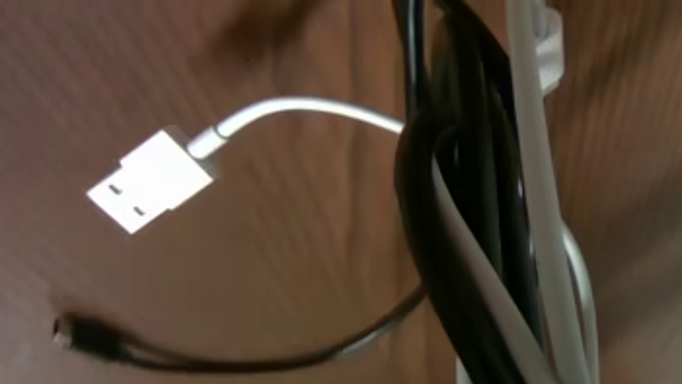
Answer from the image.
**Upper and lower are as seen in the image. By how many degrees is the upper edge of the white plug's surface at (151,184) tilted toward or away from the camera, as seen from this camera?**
47° toward

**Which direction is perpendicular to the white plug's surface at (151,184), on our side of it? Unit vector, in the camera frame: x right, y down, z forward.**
[0.22, 0.72, -0.65]

